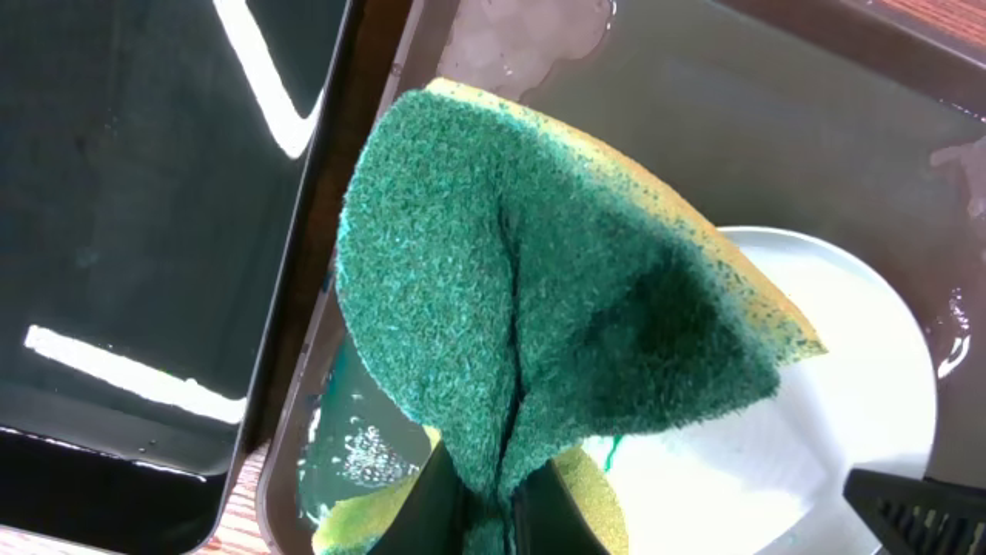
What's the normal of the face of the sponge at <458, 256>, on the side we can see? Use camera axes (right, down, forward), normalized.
x=-0.11, y=-0.04, z=-0.99

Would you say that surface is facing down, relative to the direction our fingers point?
no

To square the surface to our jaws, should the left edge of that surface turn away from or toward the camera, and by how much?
turn it toward the camera by 7 deg

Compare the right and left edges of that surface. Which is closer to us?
the right edge

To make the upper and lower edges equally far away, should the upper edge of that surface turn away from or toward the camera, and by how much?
turn it toward the camera by 5 deg

